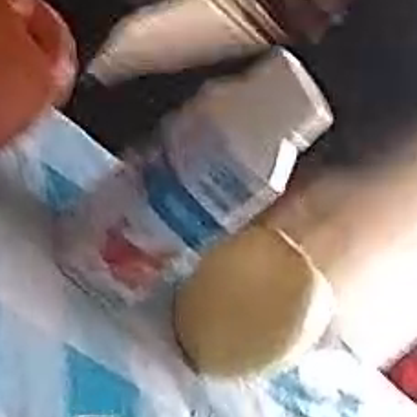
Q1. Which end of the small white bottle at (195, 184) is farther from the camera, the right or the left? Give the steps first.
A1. Ends: right (311, 77); left (73, 284)
Axis, left to right (right, down, forward): [0.78, -0.60, -0.20]
Result: left

